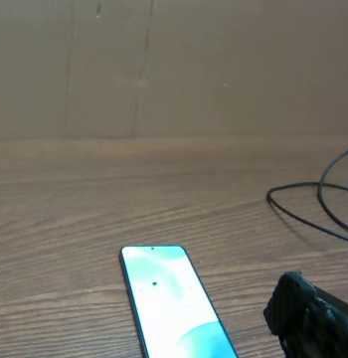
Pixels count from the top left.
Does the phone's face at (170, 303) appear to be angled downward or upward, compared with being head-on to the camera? up
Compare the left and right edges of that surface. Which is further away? right
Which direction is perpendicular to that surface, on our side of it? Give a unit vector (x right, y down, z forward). [0.18, -0.86, -0.47]
